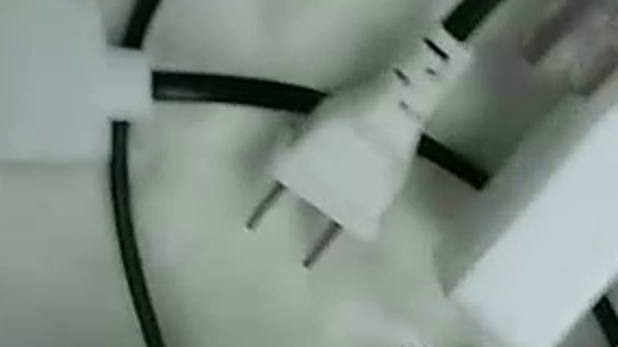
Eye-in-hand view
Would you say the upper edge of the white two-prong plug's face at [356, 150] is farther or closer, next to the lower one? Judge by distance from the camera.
closer
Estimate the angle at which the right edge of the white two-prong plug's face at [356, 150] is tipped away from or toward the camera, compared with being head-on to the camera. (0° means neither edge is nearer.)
toward by 5 degrees
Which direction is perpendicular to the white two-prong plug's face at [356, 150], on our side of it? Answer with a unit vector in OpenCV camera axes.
x=-0.13, y=0.32, z=-0.94
